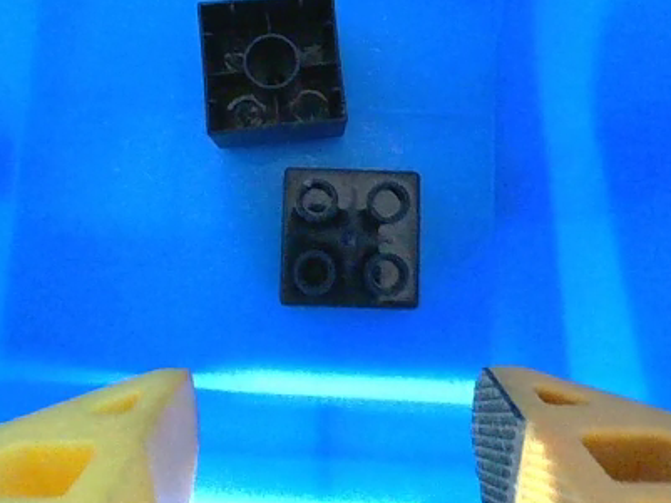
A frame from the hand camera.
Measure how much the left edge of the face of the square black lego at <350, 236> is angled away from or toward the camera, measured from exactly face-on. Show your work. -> Normal (right, down, forward): x=0.00, y=0.04, z=-1.00
Result: 2° toward
